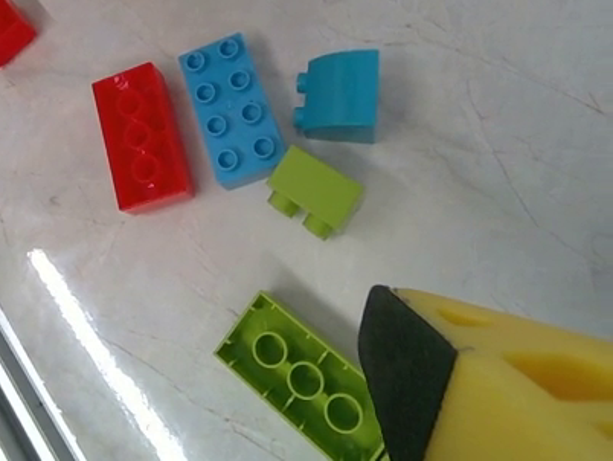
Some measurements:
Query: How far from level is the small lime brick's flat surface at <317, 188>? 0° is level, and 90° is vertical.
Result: 0°
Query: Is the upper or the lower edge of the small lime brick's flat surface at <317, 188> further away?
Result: The upper edge
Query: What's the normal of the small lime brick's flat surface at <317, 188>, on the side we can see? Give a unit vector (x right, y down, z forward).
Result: [-0.09, -0.10, -0.99]
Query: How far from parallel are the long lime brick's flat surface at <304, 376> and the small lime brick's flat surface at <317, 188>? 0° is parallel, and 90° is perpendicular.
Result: 2°
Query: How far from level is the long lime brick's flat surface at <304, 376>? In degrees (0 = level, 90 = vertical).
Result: 2°
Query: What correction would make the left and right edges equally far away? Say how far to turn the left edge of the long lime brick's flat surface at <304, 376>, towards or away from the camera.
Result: Turn it 5° towards the camera
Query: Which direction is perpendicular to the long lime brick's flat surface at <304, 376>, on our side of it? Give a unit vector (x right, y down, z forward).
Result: [-0.08, -0.13, -0.99]
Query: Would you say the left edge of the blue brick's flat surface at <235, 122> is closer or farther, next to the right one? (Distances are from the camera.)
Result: Farther
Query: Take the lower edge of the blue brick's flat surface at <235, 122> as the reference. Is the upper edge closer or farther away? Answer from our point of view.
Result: Farther away
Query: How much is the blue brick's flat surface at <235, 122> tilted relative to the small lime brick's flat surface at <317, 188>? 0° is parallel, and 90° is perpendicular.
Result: 0°
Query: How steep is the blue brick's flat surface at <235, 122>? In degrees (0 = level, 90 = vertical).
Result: 1°
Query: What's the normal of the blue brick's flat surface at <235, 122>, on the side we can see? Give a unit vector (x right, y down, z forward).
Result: [-0.09, -0.10, -0.99]
